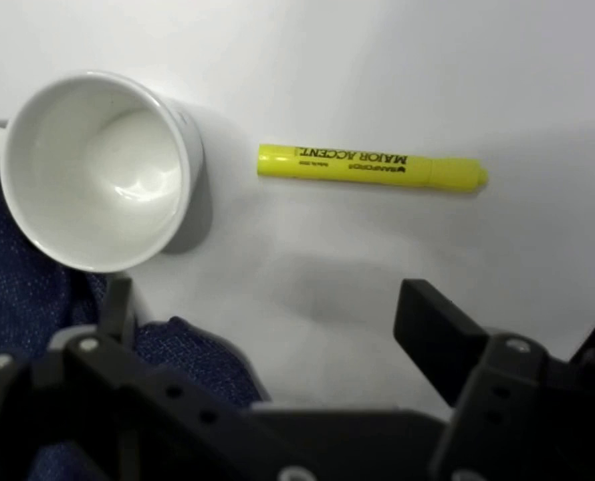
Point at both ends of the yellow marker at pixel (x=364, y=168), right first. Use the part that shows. (x=487, y=178) and (x=257, y=159)
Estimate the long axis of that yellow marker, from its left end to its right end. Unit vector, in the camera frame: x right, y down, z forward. (0.99, 0.12, 0.07)
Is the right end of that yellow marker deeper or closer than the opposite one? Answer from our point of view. deeper
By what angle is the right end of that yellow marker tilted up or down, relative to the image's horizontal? 5 degrees down
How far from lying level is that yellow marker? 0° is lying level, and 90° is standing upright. 1 degree
